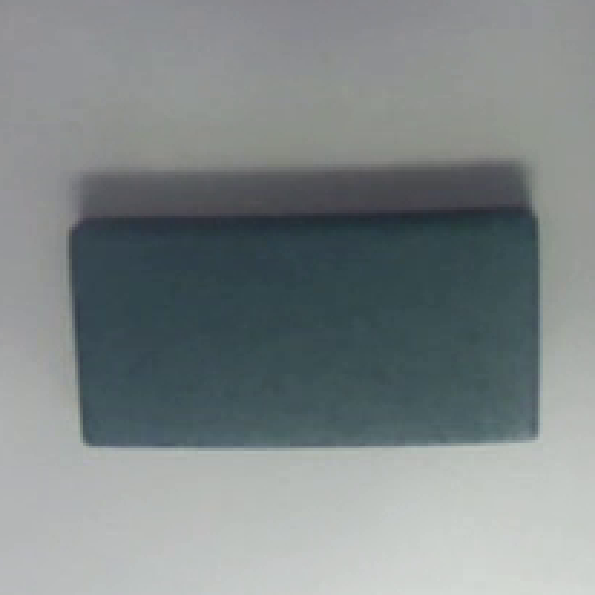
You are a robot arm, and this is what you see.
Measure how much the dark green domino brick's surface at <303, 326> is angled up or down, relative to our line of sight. 15 degrees down
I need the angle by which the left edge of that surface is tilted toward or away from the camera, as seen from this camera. 4 degrees away
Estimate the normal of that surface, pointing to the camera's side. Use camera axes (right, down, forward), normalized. [-0.07, 0.24, -0.97]
